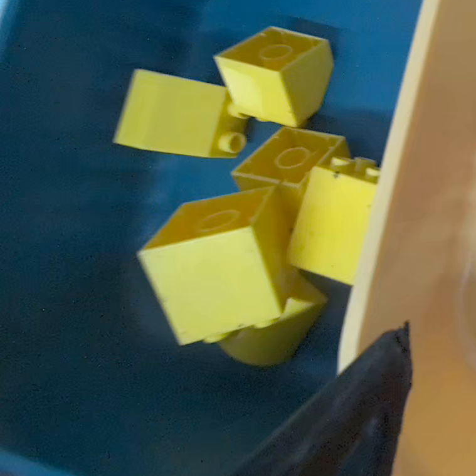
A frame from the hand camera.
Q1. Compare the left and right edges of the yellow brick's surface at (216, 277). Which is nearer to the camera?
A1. The right edge.

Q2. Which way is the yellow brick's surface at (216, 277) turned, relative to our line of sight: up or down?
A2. Down.

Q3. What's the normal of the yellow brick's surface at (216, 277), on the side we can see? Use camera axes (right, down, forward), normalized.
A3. x=-0.27, y=0.49, z=-0.83

